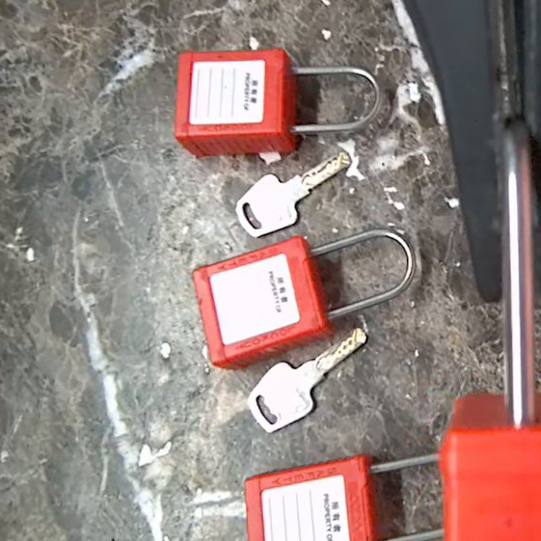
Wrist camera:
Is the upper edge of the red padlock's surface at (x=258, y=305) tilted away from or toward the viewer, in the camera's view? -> away from the viewer
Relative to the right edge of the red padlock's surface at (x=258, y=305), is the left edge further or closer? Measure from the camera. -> further
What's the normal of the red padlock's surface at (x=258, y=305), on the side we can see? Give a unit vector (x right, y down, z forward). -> [-0.29, -0.20, -0.94]
